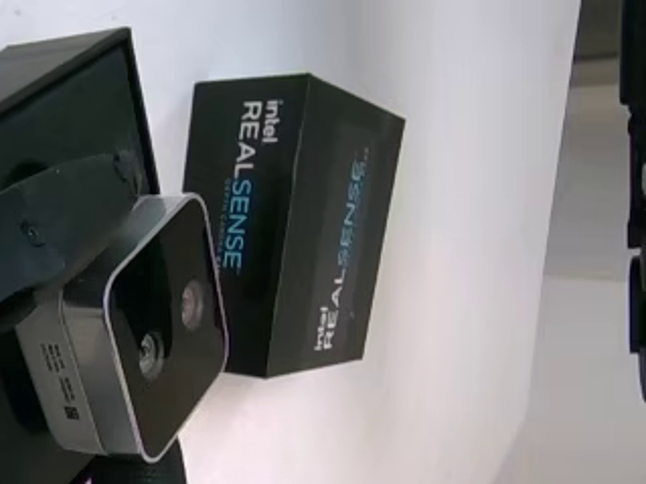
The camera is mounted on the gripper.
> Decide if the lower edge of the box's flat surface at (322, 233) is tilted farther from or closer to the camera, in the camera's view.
Farther
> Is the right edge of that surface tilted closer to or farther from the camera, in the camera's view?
Farther
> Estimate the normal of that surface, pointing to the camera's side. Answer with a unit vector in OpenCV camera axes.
[0.91, 0.10, -0.40]
